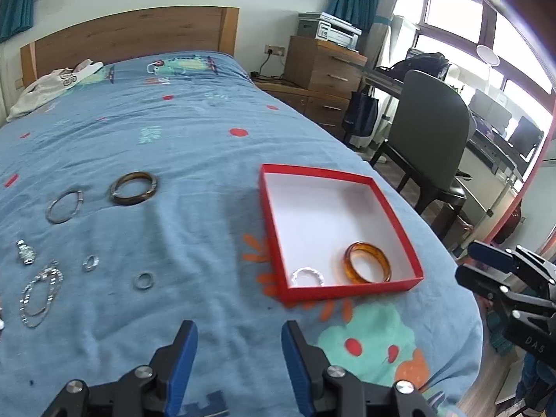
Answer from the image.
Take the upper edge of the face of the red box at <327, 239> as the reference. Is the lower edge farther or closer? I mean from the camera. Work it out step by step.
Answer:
Normal (right, down, forward): x=0.20, y=-0.73, z=-0.66
Result: closer
